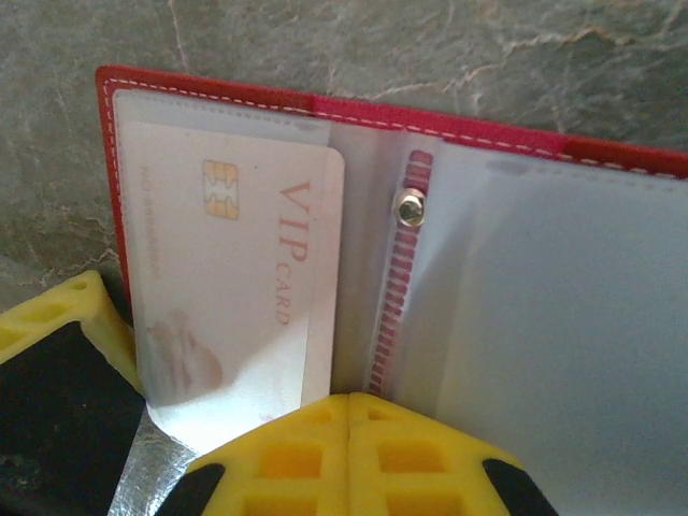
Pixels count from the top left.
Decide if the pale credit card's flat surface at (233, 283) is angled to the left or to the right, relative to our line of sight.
left
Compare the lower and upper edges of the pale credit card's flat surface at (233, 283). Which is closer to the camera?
upper
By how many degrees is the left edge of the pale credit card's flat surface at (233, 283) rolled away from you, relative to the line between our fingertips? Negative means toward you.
26
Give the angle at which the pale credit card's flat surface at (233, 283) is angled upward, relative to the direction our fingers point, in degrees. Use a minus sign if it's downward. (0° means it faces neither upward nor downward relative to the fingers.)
6
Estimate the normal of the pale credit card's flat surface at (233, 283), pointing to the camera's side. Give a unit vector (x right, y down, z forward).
(-0.45, 0.31, -0.84)
